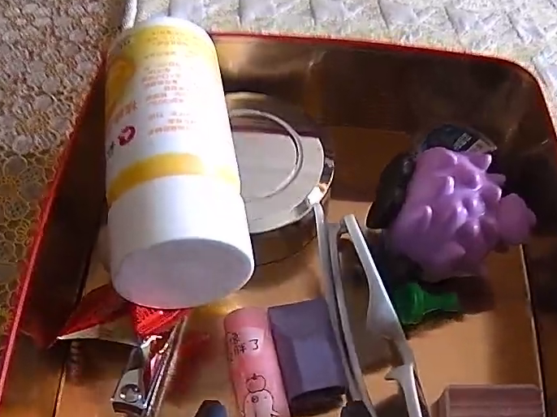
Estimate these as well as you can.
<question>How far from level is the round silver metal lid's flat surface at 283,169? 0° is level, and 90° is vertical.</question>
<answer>1°</answer>
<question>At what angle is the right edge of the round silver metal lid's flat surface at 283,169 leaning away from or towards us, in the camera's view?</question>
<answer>away by 1°</answer>
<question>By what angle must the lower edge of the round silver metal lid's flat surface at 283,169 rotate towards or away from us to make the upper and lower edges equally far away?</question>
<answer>turn it away from us by 39°</answer>
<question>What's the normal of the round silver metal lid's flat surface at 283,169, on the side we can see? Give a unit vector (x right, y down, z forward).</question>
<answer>[0.01, -0.58, -0.81]</answer>
